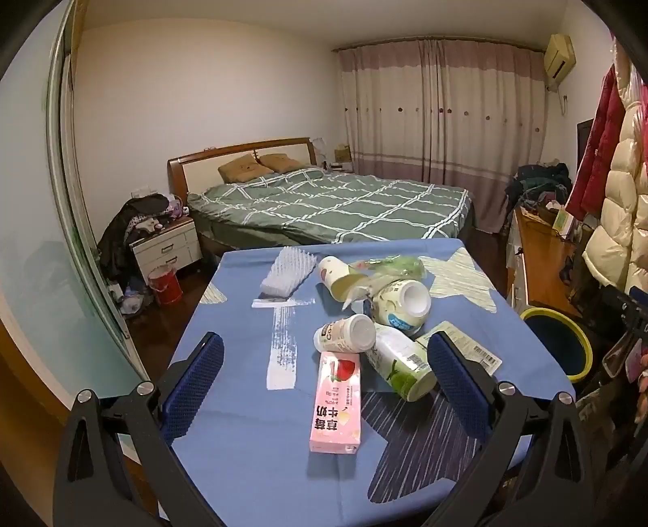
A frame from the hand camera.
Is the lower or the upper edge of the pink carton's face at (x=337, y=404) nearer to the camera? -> The lower edge
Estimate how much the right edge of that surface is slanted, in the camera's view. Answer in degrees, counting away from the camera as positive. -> 7
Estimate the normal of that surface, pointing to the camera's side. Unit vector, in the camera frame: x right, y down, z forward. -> x=0.07, y=-0.87, z=-0.50
